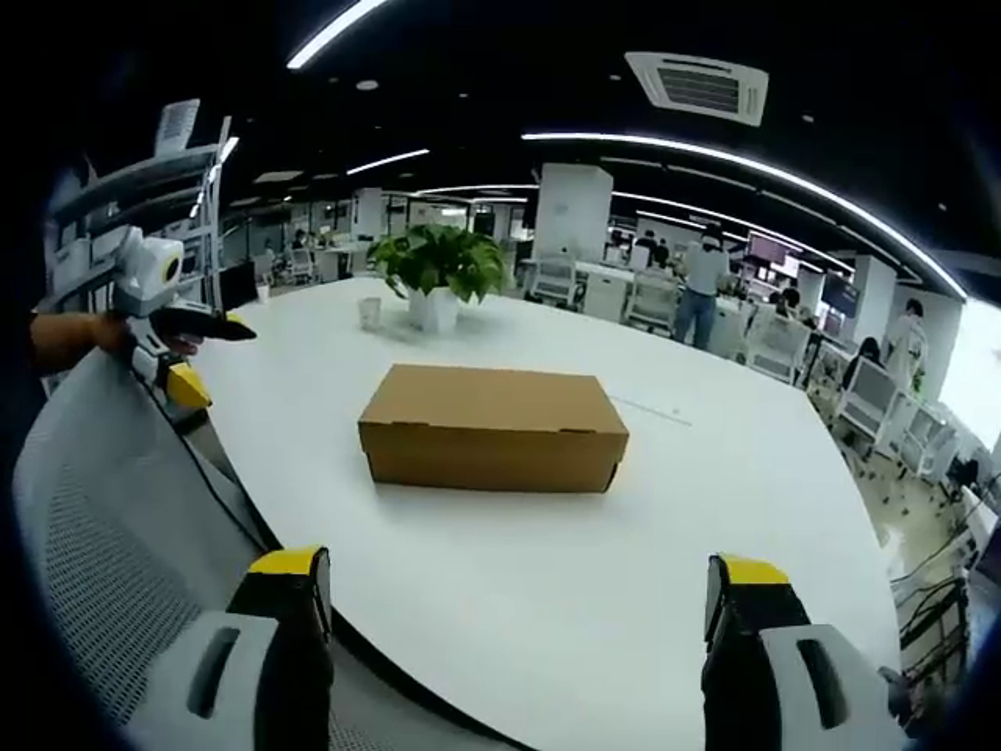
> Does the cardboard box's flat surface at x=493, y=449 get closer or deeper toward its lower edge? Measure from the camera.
Deeper.
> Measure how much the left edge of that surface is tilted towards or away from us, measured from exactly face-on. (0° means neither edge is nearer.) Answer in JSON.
{"direction": "none", "degrees": 0}
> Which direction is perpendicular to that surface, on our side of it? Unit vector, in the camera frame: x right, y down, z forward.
x=0.01, y=0.43, z=-0.90
